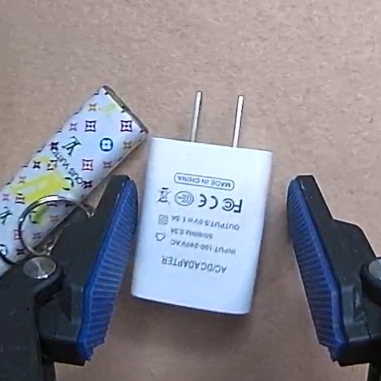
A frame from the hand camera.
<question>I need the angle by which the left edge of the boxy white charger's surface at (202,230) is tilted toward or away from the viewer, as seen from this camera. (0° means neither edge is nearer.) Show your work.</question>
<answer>Normal (right, down, forward): (-0.13, -0.01, -0.99)
Result: Away from the viewer by 6 degrees.</answer>
